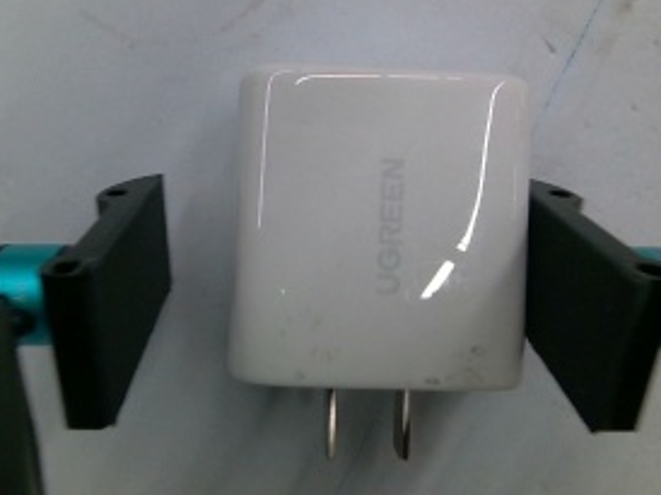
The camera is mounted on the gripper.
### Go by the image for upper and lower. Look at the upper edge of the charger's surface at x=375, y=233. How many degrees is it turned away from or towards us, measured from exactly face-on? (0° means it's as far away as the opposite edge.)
0 degrees.

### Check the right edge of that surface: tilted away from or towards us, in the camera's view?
Away from us.

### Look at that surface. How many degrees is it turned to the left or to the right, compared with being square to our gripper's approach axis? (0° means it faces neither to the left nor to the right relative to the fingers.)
To the right by 1 degree.

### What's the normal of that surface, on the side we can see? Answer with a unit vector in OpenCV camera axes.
x=0.10, y=0.03, z=-1.00

